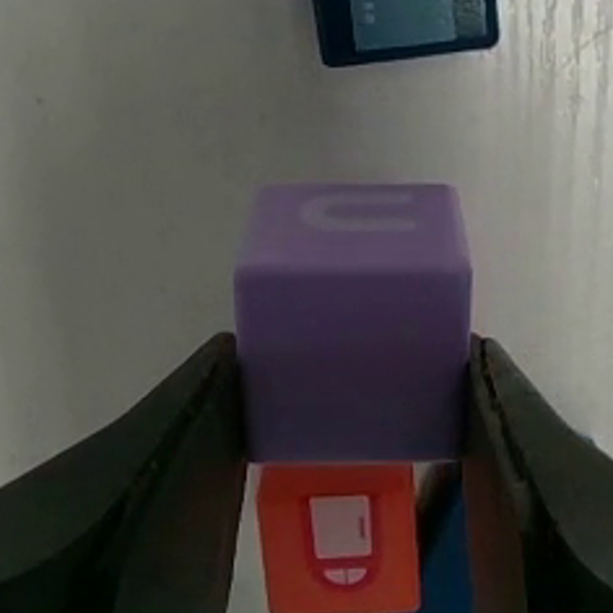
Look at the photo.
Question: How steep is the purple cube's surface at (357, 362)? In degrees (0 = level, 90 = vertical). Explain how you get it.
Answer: Normal (right, down, forward): (-0.03, 0.47, -0.88)
Up: (-0.07, 0.37, -0.93)
Result: 7 deg.

